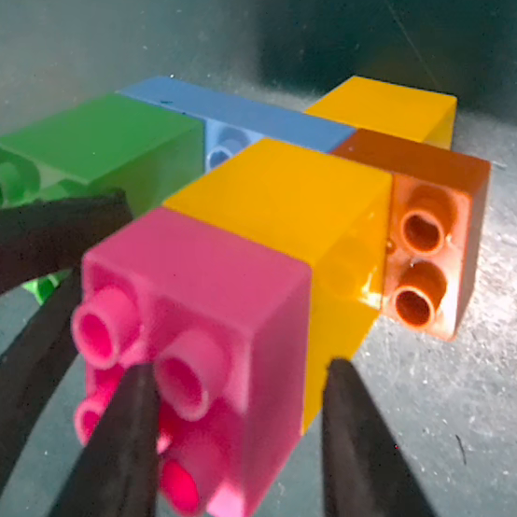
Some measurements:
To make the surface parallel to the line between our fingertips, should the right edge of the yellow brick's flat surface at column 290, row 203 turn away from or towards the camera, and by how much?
Turn it towards the camera by 4 deg

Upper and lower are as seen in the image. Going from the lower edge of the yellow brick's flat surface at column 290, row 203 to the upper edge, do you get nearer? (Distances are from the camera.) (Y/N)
N

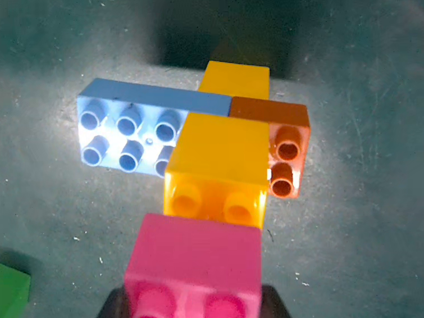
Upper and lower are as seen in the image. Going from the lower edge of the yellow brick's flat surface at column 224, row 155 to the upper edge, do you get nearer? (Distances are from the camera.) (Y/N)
N

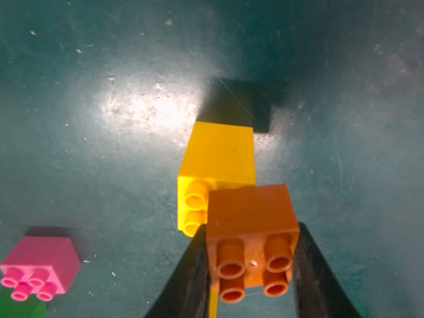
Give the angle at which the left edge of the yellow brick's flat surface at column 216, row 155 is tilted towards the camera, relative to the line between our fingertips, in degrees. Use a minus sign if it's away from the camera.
9

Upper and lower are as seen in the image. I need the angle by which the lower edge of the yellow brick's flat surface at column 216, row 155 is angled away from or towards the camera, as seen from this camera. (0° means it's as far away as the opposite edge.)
Towards by 49 deg

